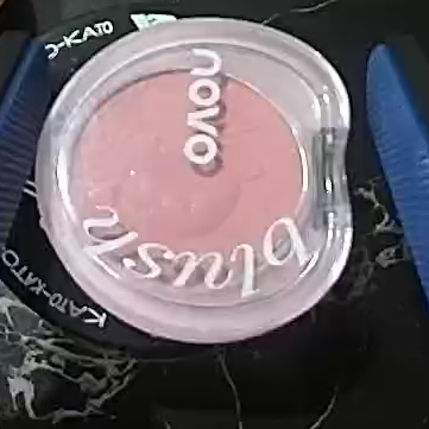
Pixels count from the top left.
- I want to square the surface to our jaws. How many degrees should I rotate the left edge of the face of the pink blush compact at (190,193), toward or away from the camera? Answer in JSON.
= {"turn": "away", "degrees": 1}
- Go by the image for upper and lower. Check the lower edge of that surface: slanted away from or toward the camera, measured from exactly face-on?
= Toward
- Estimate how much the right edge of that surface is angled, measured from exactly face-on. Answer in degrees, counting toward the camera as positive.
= -1
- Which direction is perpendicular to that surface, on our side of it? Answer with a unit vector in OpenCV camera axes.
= [0.04, -0.17, -0.98]
